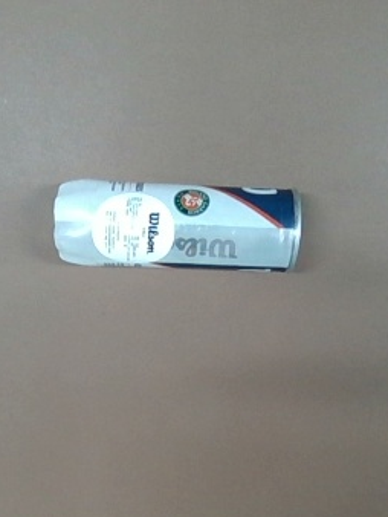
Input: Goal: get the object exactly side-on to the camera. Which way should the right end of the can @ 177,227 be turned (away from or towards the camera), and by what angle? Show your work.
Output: Ends: right 301,234; left 54,221
Axis, left to right (right, down, forward): (1.00, 0.06, 0.04)
Result: 0°
